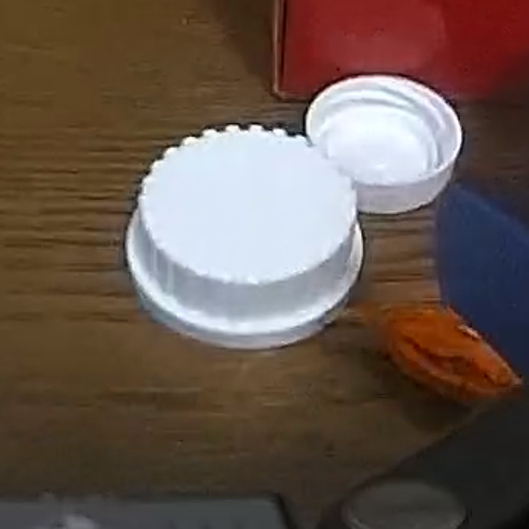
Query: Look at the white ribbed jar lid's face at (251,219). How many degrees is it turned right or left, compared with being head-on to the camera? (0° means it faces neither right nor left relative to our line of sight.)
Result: 3 degrees right
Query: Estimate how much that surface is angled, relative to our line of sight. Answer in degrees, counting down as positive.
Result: -40
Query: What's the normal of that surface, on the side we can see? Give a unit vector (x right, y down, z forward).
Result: [0.05, -0.61, -0.79]
